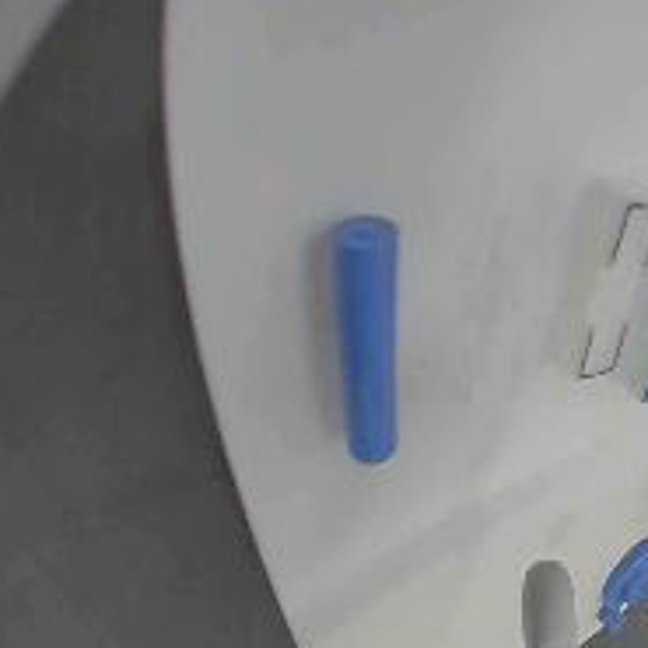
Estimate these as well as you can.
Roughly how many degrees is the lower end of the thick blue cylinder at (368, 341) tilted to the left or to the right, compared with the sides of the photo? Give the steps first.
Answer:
Ends: lower (373, 462); upper (371, 217)
Result: 0 degrees
